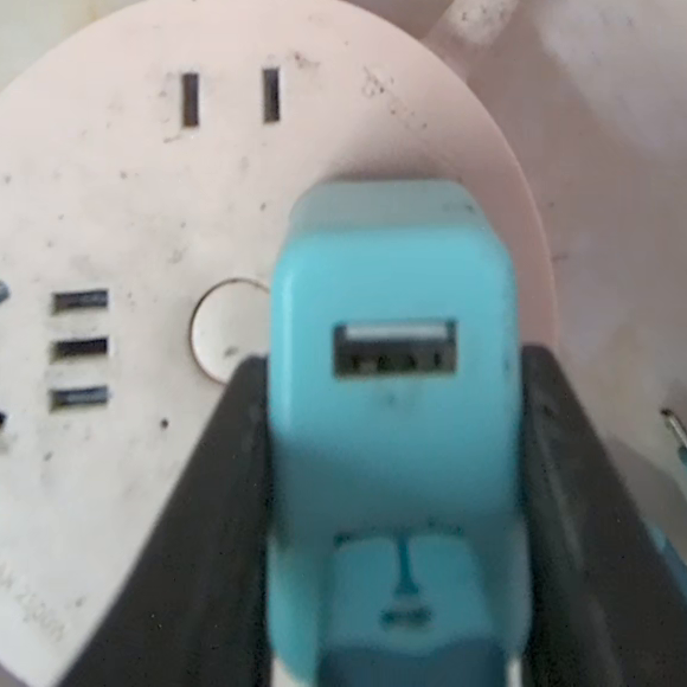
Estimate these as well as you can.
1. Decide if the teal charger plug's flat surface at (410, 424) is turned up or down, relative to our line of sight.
Down
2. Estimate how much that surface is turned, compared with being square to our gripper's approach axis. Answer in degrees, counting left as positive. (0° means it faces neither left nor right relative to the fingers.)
-1
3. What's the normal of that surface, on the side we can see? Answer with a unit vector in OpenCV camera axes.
(-0.03, 0.27, -0.96)
